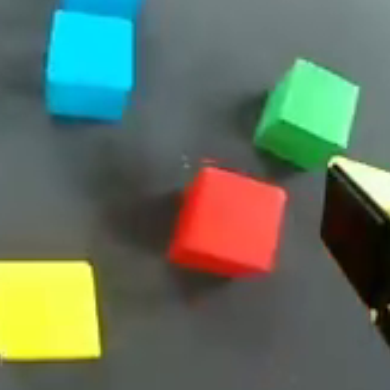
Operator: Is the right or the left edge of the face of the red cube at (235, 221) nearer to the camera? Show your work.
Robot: Normal (right, down, forward): x=0.26, y=-0.23, z=-0.94
Result: The left edge.
